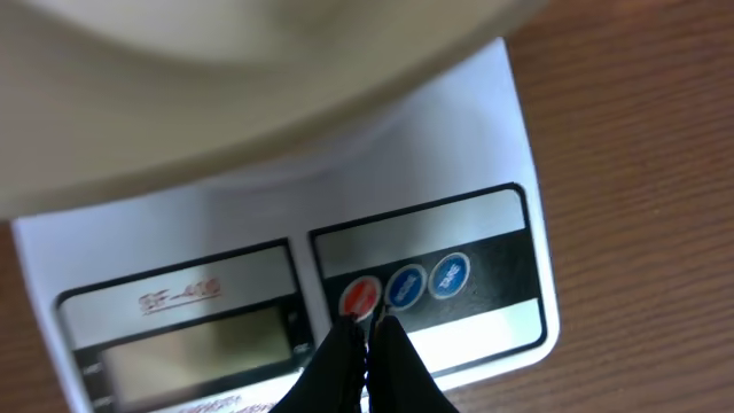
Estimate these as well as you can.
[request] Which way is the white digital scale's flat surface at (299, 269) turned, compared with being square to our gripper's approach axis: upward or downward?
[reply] upward
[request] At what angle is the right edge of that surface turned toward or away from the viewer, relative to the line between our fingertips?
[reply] away from the viewer by 7 deg
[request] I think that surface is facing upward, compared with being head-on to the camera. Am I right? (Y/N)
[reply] N
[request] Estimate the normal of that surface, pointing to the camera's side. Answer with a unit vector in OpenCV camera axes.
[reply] (0.11, 0.09, -0.99)
